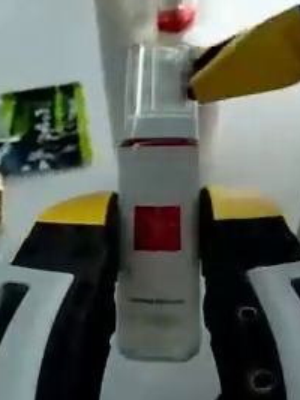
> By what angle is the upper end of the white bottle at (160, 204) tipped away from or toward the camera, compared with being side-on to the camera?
Away by 4°.
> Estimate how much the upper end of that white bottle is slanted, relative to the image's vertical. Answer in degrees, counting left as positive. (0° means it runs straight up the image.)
0
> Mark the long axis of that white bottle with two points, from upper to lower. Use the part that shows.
(158, 43) and (159, 361)
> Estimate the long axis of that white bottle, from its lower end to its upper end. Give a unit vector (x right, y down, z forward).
x=0.00, y=-1.00, z=0.07
